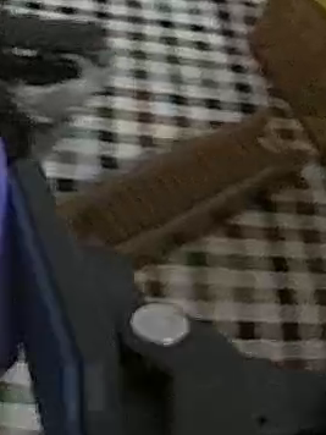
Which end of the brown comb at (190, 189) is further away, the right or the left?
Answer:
The right end
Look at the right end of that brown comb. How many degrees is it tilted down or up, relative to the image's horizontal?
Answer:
Up by 27°
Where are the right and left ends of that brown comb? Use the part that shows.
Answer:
(303, 127) and (73, 244)
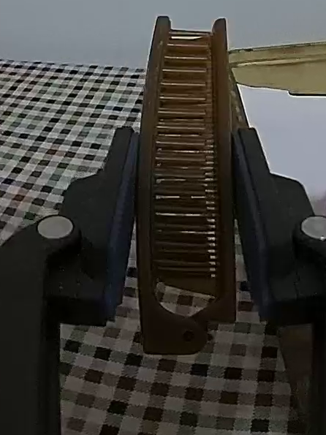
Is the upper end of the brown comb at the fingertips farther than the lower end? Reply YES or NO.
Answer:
YES
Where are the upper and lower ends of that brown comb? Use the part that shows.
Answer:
(186, 16) and (190, 354)
